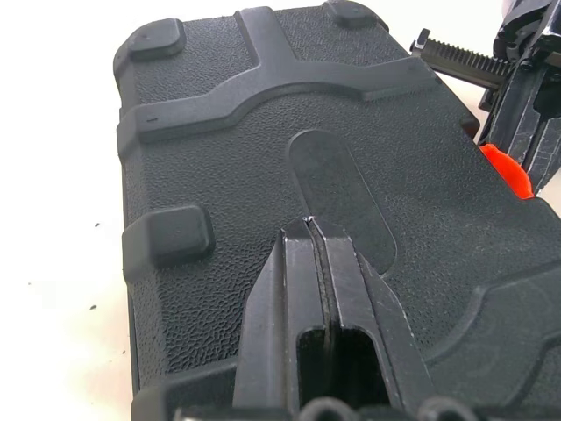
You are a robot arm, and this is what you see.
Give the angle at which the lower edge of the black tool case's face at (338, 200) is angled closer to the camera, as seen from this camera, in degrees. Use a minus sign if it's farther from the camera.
32
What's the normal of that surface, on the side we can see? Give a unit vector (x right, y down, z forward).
[0.05, -0.50, -0.87]
